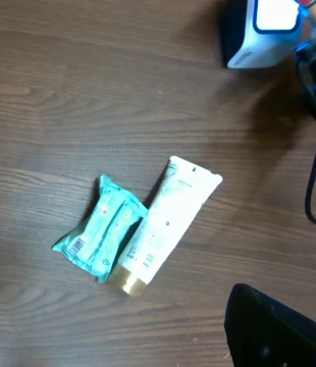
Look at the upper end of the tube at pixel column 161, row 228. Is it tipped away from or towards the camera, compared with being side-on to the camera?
away from the camera
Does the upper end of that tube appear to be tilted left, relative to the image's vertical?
nope
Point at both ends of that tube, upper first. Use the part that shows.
column 200, row 165 and column 122, row 290
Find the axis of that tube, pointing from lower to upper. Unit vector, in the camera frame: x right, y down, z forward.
x=0.48, y=-0.77, z=0.41
